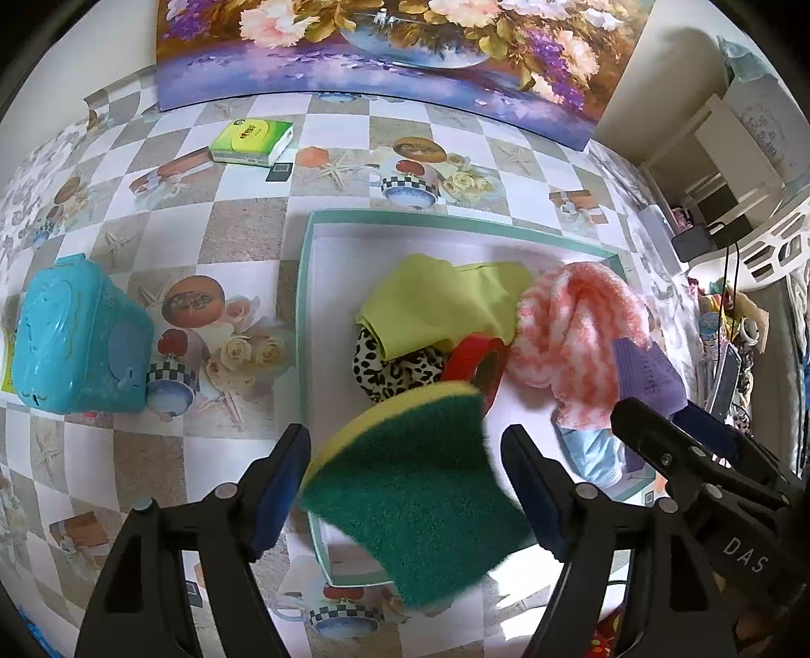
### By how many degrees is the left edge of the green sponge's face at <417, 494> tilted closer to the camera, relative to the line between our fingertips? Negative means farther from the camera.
4

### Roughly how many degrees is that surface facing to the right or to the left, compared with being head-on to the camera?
8 degrees right.

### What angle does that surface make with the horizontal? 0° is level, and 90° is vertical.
17 degrees.

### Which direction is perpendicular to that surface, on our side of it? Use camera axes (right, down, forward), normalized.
[0.09, -0.05, -0.99]

